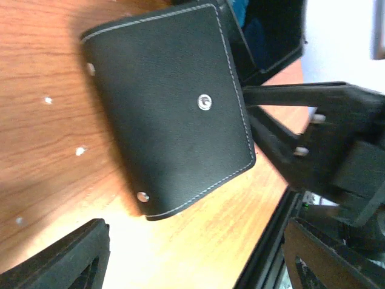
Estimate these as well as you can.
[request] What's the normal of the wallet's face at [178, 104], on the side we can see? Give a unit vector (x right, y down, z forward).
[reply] [0.46, 0.11, -0.88]
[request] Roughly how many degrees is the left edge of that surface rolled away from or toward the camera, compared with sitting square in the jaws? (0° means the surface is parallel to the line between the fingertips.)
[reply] Toward by 28 degrees
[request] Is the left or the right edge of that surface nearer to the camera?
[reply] Left
